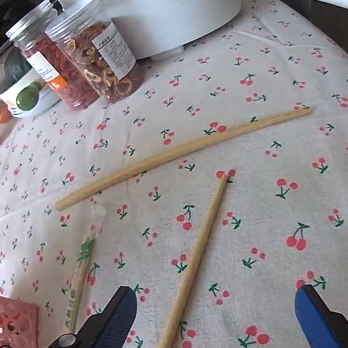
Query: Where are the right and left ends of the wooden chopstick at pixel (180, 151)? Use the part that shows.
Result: (311, 111) and (54, 207)
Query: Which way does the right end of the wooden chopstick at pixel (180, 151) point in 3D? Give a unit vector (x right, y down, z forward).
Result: (0.92, -0.34, -0.19)
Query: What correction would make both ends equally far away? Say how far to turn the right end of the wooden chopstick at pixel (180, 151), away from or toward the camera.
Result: turn it 11° away from the camera
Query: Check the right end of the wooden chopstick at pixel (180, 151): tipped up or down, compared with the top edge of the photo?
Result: up
